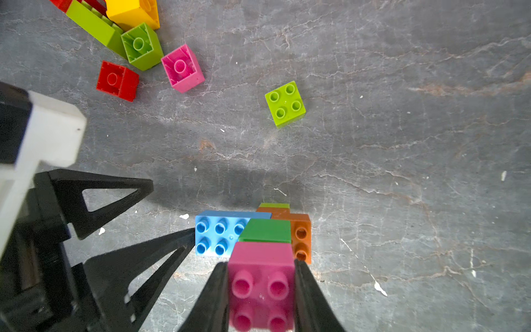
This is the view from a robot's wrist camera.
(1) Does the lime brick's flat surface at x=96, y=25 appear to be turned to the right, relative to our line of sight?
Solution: No.
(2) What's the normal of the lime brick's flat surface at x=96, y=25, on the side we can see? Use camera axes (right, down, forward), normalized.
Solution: x=-0.13, y=0.05, z=-0.99
